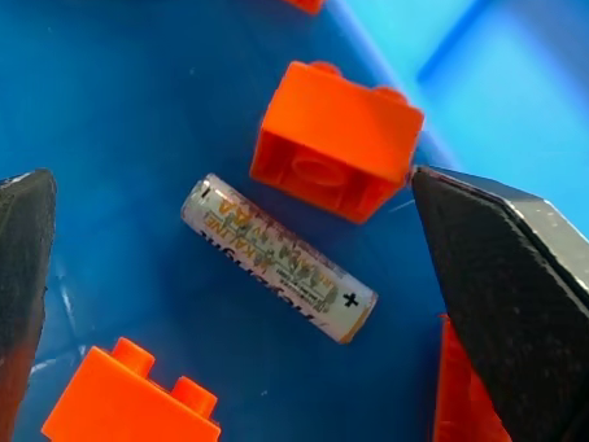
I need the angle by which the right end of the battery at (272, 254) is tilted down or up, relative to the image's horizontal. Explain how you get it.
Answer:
Ends: right (362, 324); left (191, 190)
Result: down by 38 degrees
